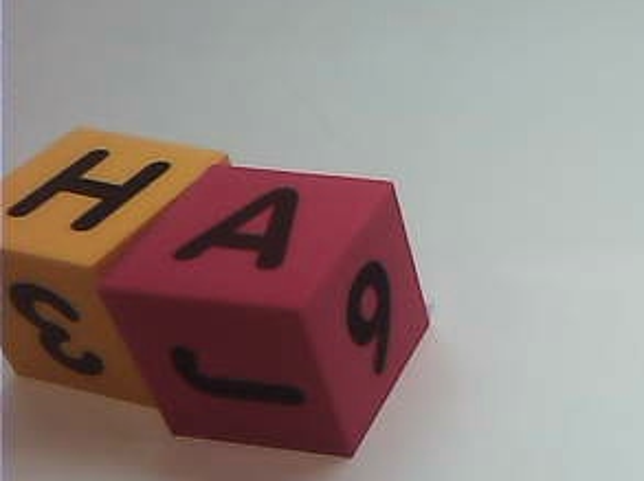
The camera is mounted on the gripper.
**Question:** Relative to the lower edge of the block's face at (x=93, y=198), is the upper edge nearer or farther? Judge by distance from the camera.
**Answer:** farther

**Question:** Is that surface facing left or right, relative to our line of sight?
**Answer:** left

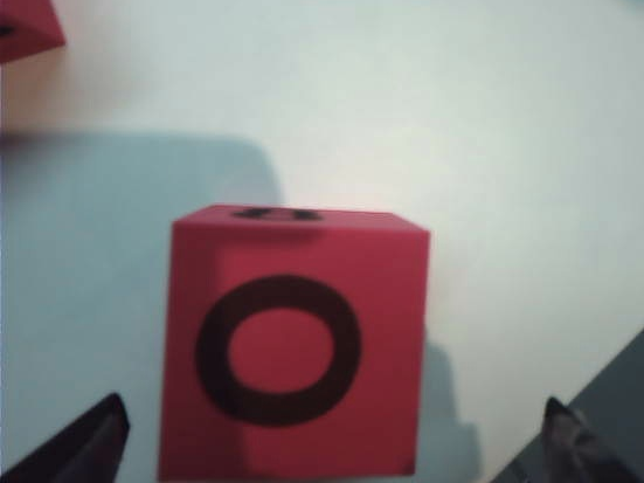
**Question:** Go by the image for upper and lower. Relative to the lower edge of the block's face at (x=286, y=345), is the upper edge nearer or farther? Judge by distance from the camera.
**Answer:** nearer

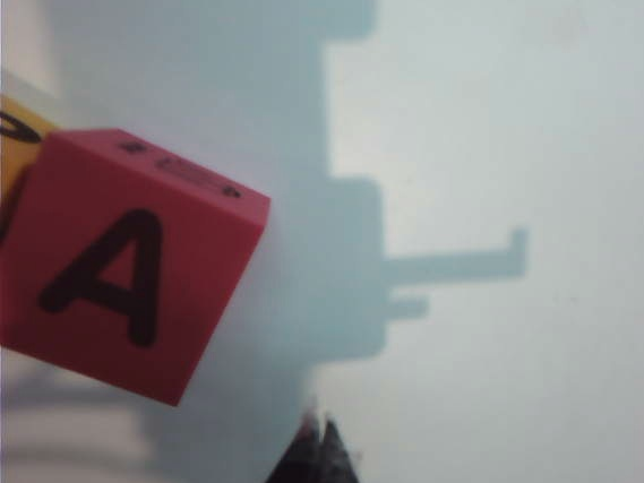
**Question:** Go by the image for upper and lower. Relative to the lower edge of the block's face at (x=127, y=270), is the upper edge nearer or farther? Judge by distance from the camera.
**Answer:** nearer

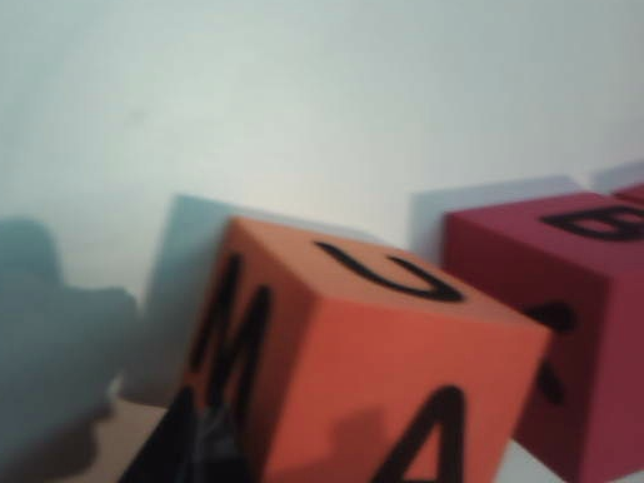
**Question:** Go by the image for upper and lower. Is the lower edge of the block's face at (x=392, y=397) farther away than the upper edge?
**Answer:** yes

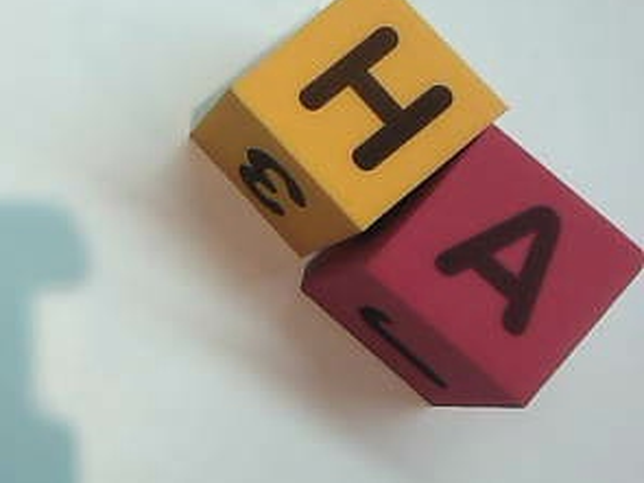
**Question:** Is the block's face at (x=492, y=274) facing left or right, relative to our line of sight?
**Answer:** right

